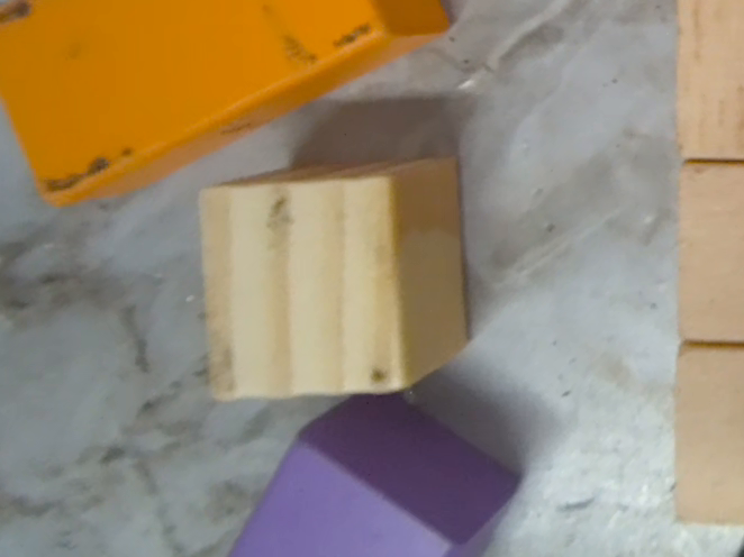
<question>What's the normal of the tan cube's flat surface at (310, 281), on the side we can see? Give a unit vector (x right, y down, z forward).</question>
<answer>(-0.63, 0.27, -0.73)</answer>
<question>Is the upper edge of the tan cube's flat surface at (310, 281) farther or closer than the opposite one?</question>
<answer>Closer.</answer>
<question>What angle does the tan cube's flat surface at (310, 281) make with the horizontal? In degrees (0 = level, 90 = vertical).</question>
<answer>1 degree.</answer>
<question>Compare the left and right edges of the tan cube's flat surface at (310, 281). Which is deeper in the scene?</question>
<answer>Left.</answer>
